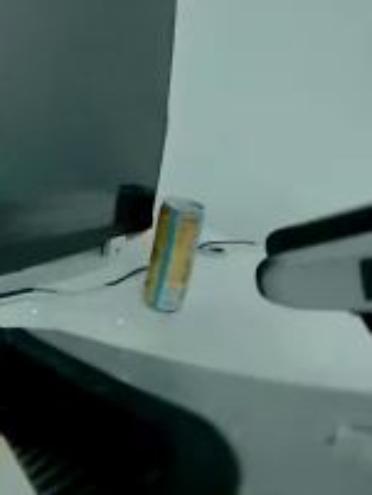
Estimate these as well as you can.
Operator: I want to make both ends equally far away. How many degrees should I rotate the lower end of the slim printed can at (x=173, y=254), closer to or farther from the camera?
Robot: turn it closer to the camera by 22 degrees
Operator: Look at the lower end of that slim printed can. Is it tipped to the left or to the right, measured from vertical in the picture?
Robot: left
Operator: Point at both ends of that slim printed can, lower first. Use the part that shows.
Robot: (x=160, y=310) and (x=183, y=198)
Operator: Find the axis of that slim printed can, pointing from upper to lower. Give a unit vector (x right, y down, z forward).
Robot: x=-0.19, y=0.92, z=0.34
